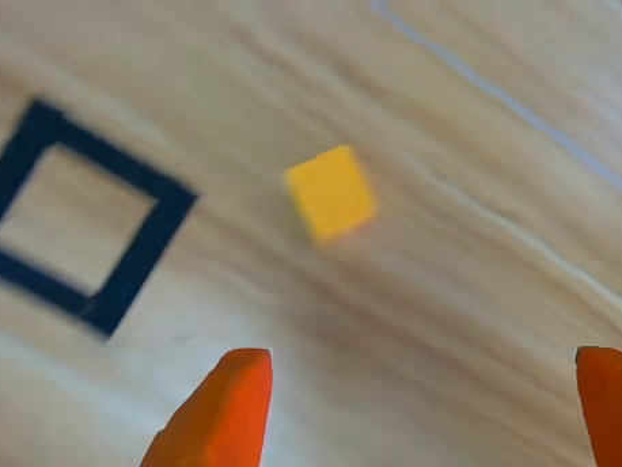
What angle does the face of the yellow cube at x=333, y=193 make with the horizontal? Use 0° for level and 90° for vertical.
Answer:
1 degree
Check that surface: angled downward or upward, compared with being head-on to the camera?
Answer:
Upward
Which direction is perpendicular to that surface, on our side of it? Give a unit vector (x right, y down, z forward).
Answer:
[-0.02, -0.12, -0.99]
